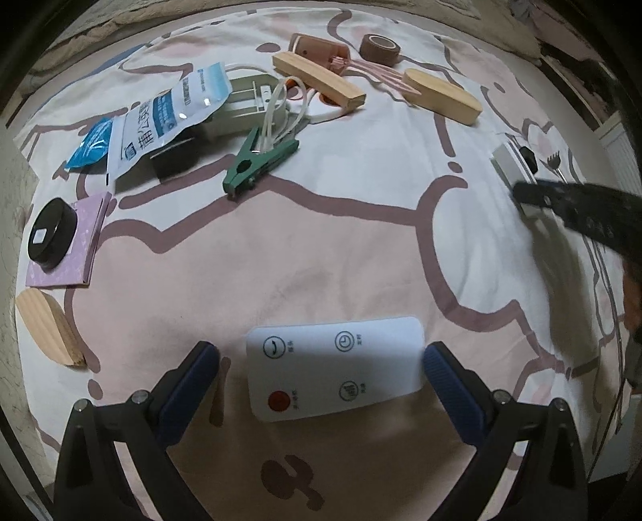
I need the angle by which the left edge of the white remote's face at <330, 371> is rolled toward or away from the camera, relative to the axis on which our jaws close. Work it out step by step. Normal (right, down, forward): (0.12, -0.30, -0.95)
Line between the fingertips: (1.00, 0.01, 0.02)
Result: Toward the camera by 5°
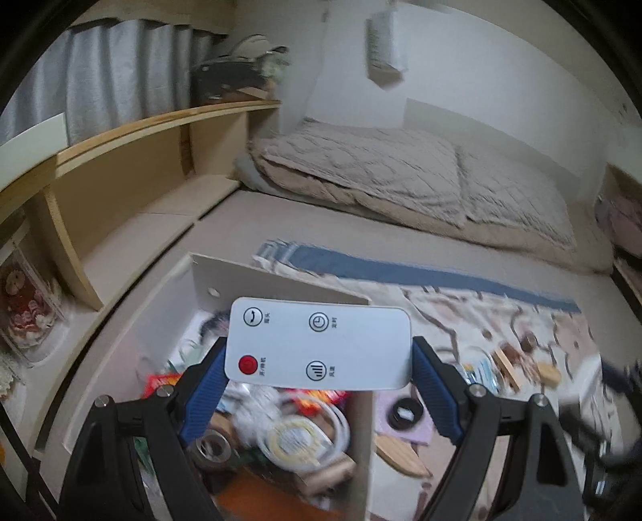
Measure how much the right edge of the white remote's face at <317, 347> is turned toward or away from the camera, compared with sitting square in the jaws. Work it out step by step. Normal (right, down, forward): (0.05, -0.42, -0.91)
Line between the fingertips: (1.00, 0.01, 0.02)
Result: Away from the camera by 2°
